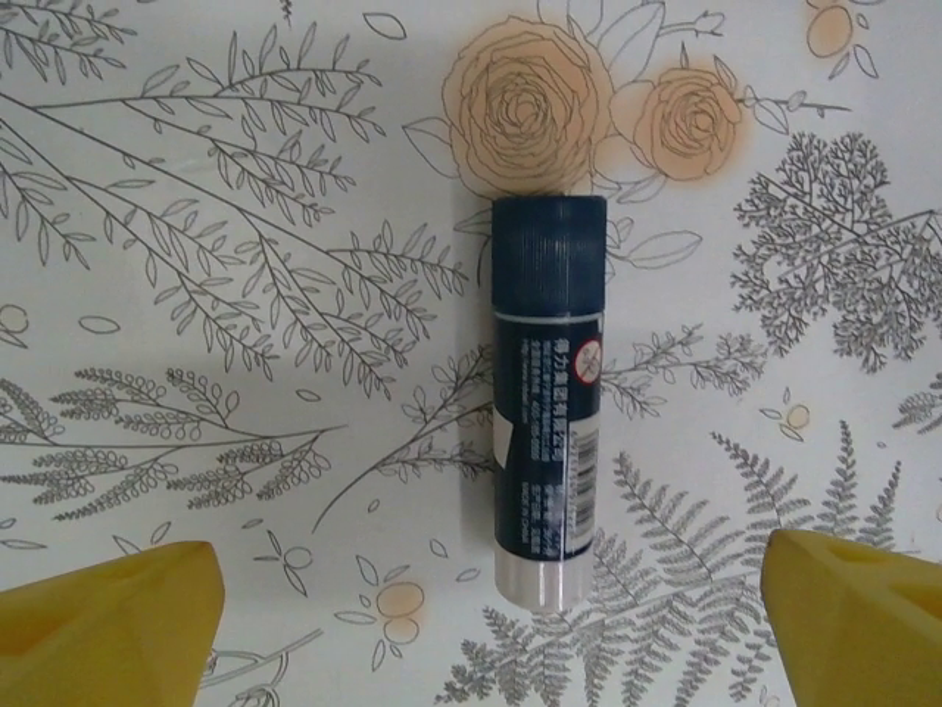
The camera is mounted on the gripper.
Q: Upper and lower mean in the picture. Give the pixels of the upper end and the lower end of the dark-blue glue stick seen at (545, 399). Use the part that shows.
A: (551, 196) and (538, 611)
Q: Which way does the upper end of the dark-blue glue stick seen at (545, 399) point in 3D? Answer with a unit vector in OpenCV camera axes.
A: [0.00, -0.97, -0.25]
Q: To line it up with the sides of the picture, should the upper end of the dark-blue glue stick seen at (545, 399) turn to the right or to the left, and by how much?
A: turn it 2 degrees left
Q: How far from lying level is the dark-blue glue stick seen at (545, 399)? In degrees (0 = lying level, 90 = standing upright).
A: 0 degrees
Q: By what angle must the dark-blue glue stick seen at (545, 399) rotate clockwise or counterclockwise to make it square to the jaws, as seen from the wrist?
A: turn it 1 degree CCW
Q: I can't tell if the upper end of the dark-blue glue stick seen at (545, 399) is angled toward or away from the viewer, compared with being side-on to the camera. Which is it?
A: toward
